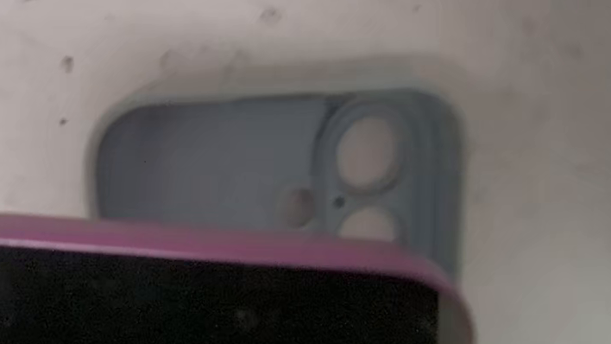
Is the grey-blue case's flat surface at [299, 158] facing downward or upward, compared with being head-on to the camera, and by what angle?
5 degrees down

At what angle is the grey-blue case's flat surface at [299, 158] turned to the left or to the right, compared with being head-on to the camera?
19 degrees right

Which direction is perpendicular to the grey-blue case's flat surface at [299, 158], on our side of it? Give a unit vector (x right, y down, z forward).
(0.33, 0.11, -0.94)

